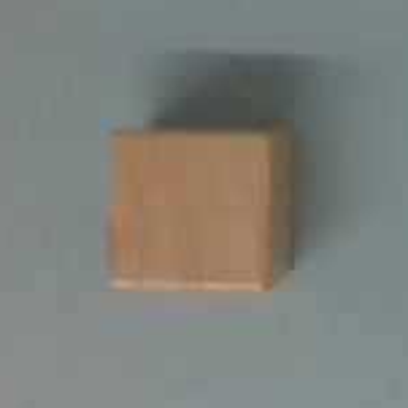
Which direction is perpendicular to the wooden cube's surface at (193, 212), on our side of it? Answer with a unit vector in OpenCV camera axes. [-0.20, 0.07, -0.98]
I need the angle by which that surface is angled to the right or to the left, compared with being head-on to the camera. 12° left
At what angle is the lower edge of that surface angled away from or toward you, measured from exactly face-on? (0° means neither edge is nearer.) 5° away
